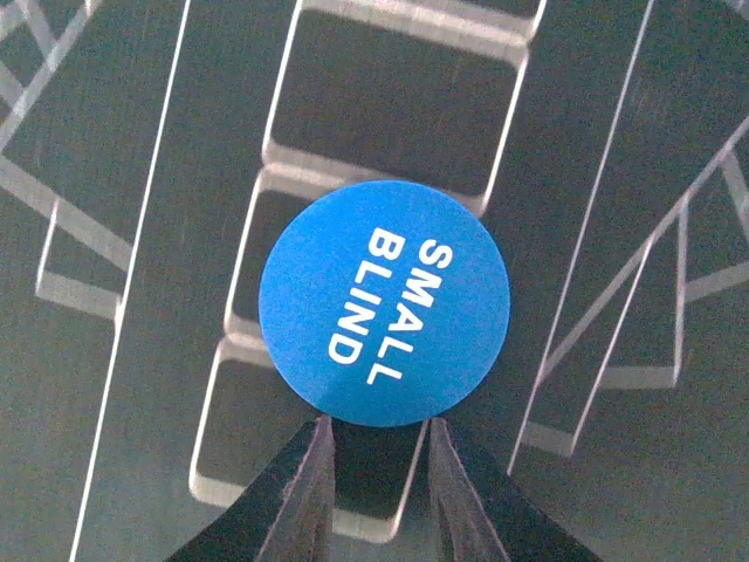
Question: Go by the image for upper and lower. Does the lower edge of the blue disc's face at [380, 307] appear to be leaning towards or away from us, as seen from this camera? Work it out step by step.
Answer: Normal (right, down, forward): (0.00, 0.10, -0.99)
Result: away from us

